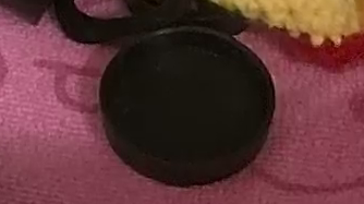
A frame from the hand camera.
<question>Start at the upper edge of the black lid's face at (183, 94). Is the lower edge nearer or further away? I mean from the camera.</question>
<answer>Nearer.</answer>
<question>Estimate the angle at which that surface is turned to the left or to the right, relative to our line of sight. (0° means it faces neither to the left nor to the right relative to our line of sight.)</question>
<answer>Left by 1°.</answer>
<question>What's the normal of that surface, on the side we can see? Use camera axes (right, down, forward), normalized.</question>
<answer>x=-0.02, y=-0.54, z=-0.84</answer>
